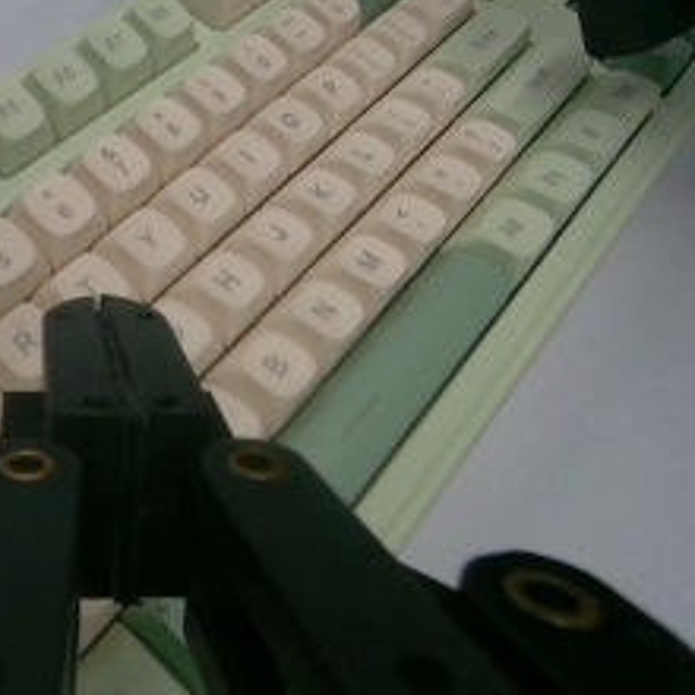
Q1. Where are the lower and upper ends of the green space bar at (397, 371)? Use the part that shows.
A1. (313, 474) and (488, 258)

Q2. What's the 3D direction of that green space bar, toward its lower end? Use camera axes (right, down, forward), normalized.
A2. (-0.48, 0.60, -0.64)

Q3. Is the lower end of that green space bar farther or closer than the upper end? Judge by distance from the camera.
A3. closer

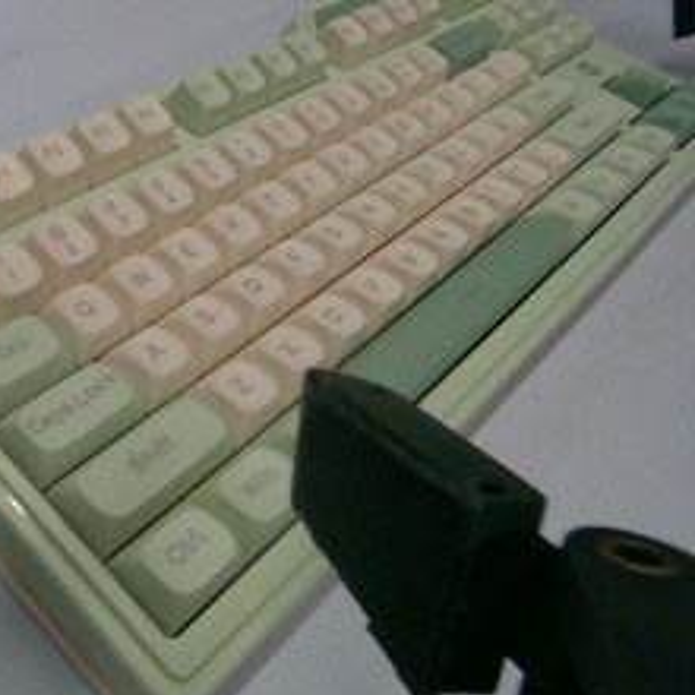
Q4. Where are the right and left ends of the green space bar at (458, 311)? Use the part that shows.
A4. (562, 217) and (369, 393)

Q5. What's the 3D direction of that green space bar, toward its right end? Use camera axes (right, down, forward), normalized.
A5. (0.49, -0.45, 0.75)

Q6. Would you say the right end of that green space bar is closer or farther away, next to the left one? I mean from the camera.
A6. farther away

